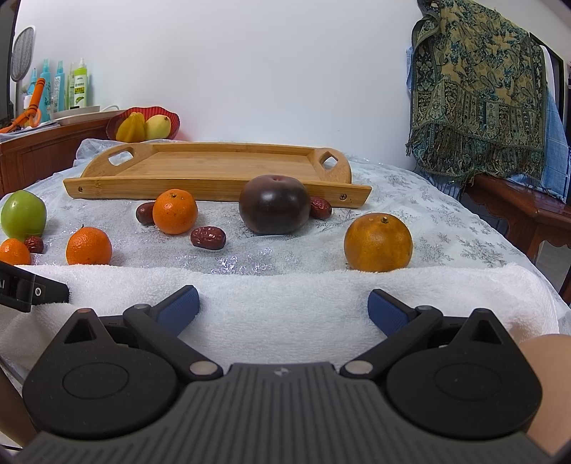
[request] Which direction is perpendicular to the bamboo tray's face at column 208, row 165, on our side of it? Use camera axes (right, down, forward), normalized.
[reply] [0.08, -0.89, -0.45]
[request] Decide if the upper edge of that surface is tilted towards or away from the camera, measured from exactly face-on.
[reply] away from the camera
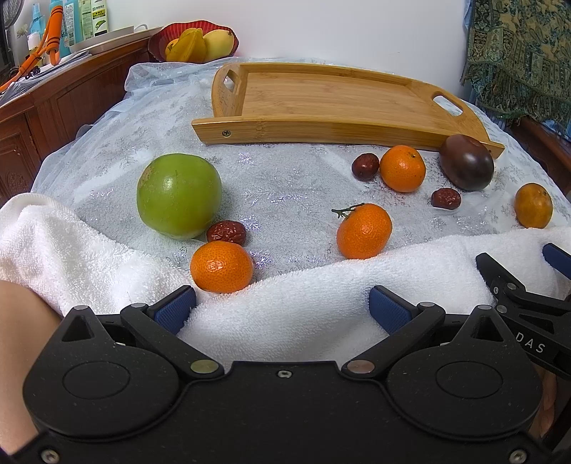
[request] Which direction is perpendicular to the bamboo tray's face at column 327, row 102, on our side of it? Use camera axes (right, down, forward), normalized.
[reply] [0.05, -0.67, -0.74]
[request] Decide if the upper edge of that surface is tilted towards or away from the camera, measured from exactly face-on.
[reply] away from the camera
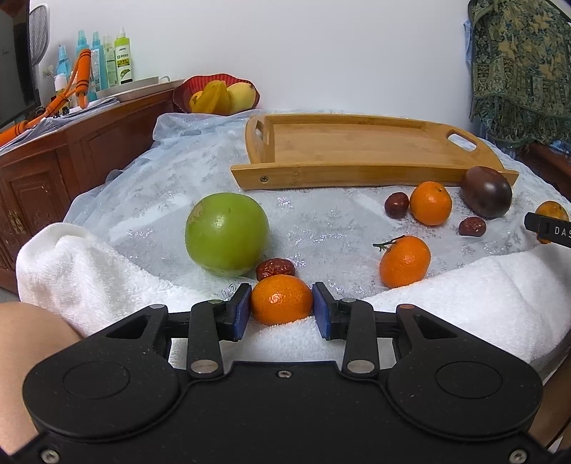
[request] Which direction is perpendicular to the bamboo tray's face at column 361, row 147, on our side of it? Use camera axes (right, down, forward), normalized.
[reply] [-0.02, -0.80, -0.59]
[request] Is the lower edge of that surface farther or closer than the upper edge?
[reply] closer
